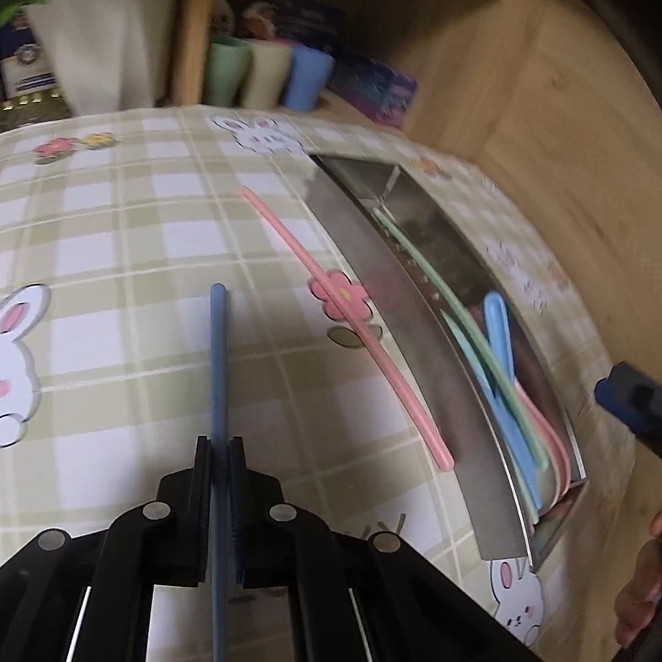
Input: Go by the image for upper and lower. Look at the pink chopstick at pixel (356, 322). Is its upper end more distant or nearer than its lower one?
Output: more distant
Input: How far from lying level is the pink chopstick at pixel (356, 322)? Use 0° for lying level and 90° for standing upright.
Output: 0 degrees
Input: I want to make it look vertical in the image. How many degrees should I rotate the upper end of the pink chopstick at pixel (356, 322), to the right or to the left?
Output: turn it 36 degrees right
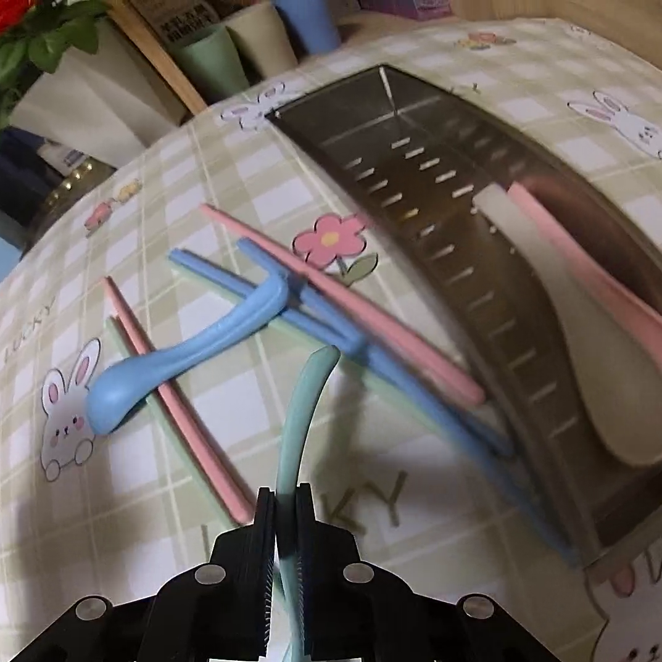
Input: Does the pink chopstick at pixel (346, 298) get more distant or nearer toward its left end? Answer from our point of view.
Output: more distant
